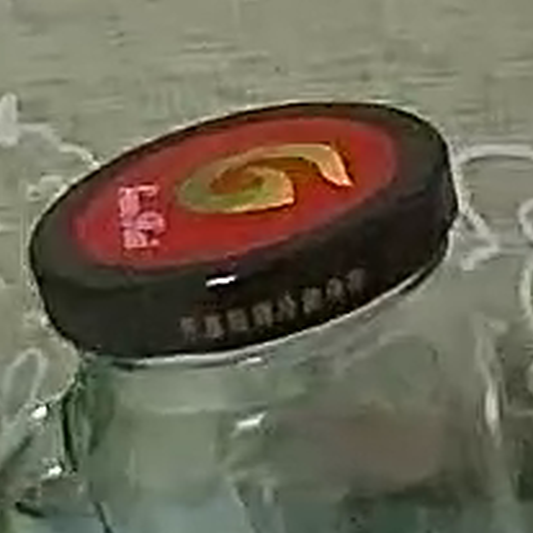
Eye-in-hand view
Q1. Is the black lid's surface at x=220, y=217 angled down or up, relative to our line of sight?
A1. up

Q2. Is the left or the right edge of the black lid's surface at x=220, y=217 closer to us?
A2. right

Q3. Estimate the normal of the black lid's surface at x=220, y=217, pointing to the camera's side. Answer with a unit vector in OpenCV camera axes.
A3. (-0.22, -0.86, -0.46)

